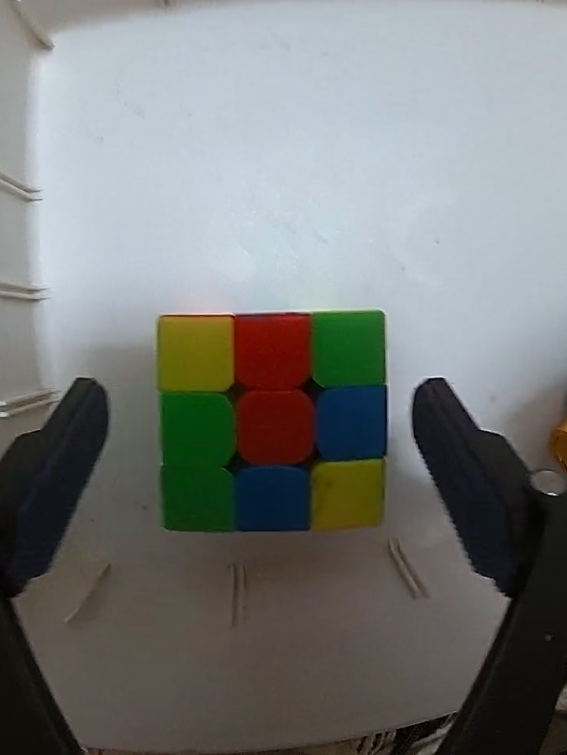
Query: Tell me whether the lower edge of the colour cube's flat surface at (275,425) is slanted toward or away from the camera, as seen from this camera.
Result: away
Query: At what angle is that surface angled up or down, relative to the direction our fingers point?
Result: 24° up
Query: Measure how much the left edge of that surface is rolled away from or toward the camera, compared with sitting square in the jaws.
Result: 1° away
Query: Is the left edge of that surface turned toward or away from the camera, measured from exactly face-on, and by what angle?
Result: 2° toward
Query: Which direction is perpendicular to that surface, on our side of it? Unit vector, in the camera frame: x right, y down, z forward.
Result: [0.04, 0.09, -0.99]
